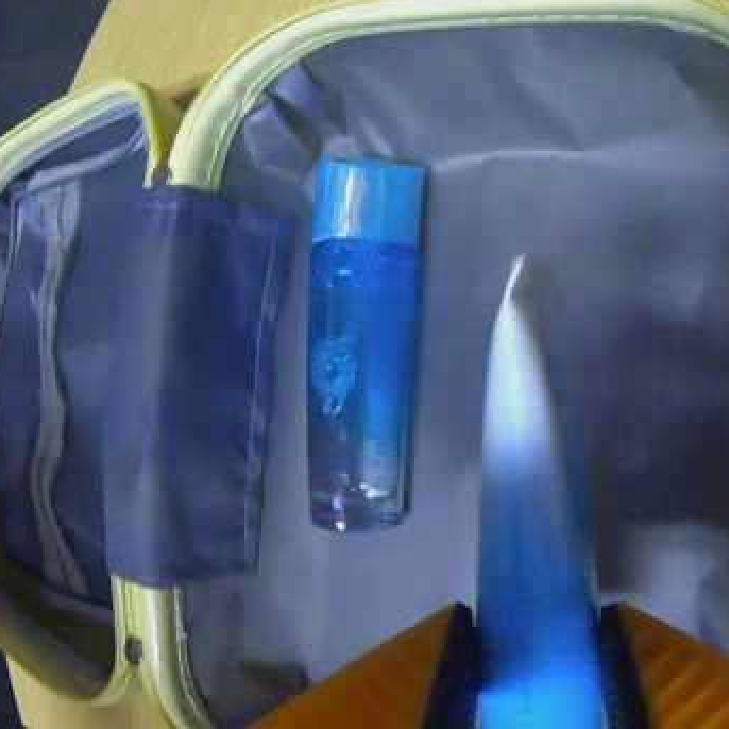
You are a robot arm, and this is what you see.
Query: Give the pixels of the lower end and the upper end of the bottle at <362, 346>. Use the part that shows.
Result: <364, 530> and <370, 162>
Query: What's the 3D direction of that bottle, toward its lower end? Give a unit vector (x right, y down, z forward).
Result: [-0.01, 1.00, -0.08]
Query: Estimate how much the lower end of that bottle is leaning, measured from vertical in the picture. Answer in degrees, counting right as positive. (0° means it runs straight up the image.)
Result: -1
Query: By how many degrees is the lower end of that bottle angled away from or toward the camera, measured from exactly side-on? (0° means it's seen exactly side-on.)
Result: 7 deg toward the camera.
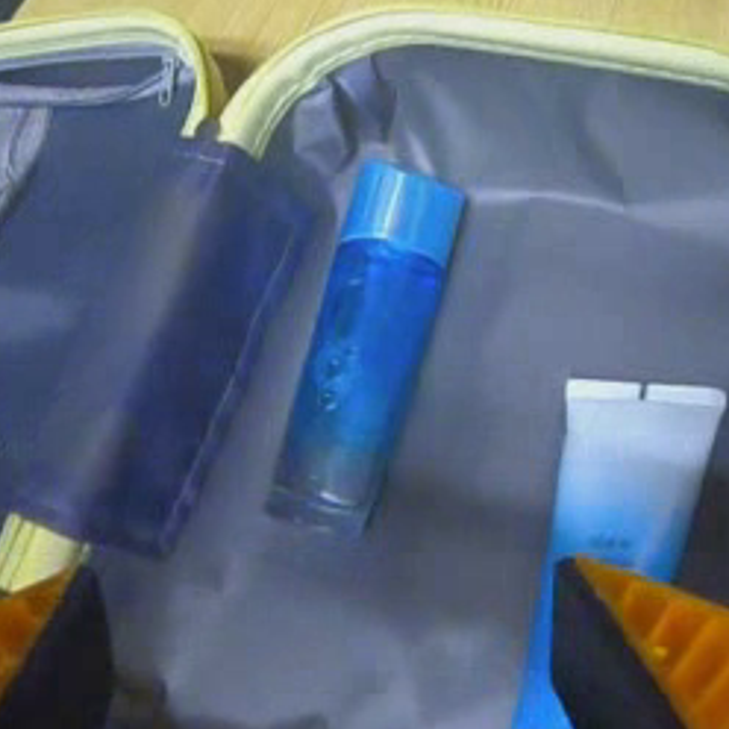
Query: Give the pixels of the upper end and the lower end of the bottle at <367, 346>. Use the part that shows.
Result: <416, 167> and <313, 524>
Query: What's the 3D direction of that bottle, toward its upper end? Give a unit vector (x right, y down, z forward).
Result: [0.24, -0.94, 0.25]
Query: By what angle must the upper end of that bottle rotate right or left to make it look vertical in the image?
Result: Turn it 16 deg left.
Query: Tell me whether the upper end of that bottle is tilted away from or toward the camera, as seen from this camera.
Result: Away from the camera.
